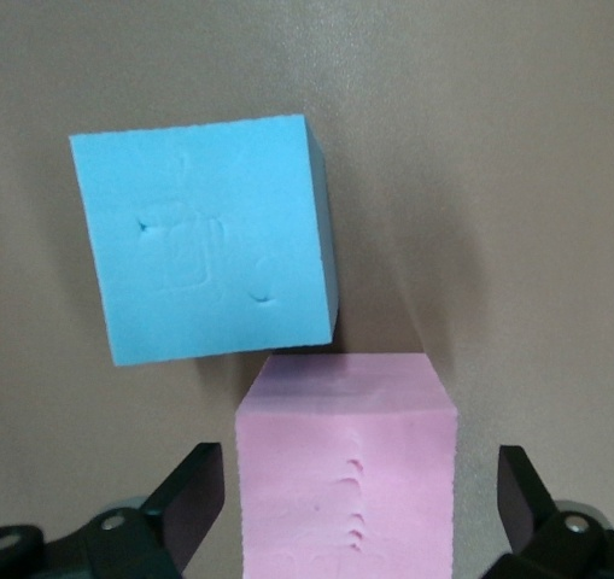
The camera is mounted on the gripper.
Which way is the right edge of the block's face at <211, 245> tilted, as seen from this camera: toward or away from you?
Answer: Toward me.
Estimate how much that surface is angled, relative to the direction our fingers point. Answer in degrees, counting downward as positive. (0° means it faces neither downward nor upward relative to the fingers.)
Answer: 4
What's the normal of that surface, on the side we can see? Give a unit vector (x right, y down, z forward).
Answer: (-0.10, 0.14, -0.99)
